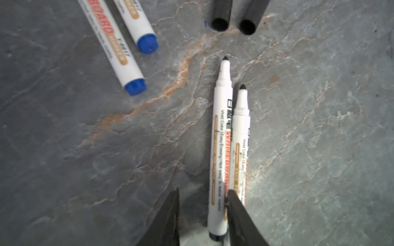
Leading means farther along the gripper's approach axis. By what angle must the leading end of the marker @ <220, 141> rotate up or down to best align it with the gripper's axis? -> Turn it down by 62 deg.
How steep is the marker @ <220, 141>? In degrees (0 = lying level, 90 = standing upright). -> 1 deg.
